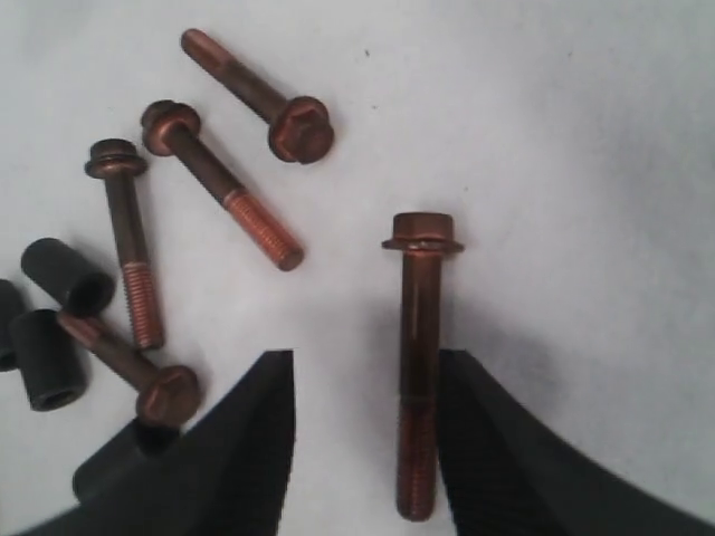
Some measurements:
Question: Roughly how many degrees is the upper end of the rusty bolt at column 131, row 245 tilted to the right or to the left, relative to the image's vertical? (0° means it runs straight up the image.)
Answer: Left by 11°.

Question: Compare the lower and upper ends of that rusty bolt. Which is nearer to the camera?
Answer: Lower.

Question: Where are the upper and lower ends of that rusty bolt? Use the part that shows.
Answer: column 110, row 139 and column 151, row 349

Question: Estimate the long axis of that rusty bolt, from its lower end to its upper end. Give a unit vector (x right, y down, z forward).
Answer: [-0.26, -0.95, 0.15]

